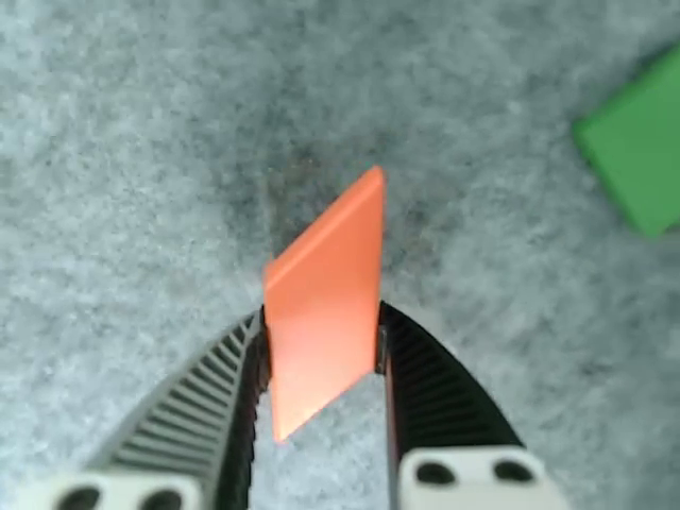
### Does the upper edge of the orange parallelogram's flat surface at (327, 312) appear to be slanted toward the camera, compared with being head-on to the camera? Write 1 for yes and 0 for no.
1

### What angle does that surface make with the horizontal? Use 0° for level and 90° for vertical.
5 deg

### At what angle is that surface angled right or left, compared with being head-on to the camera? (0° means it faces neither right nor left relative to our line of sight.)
Right by 2 deg

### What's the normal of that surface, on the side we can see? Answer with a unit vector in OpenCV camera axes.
x=0.05, y=0.48, z=-0.88

